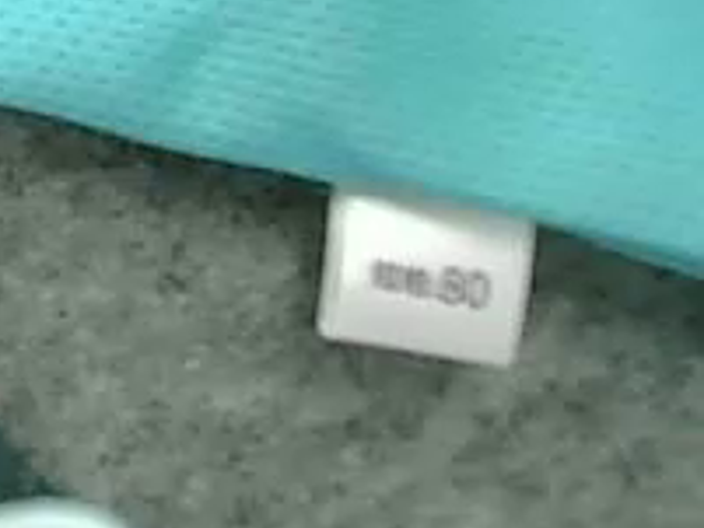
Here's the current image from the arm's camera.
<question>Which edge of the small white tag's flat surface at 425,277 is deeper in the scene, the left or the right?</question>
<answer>The right edge</answer>
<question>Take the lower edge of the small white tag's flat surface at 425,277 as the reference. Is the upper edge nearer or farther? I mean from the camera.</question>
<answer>Nearer</answer>
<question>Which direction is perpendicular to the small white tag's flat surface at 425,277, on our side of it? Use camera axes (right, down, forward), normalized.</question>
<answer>x=0.24, y=0.44, z=-0.86</answer>
